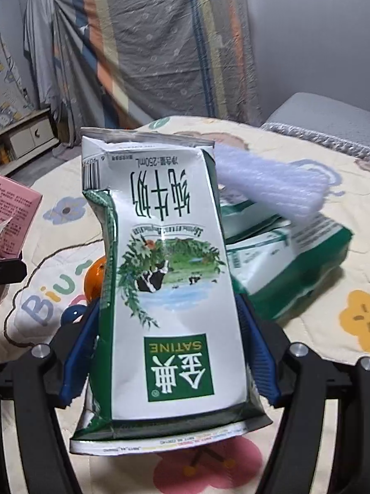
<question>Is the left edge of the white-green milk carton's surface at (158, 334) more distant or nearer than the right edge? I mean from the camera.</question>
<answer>nearer</answer>
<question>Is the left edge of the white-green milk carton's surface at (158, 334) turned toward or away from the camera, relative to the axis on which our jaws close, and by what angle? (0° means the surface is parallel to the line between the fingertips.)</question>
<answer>11 degrees toward the camera</answer>
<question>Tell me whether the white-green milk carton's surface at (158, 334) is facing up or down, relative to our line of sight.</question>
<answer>up</answer>
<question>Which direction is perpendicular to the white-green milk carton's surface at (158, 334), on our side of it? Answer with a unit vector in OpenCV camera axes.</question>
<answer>x=0.24, y=-0.48, z=-0.84</answer>
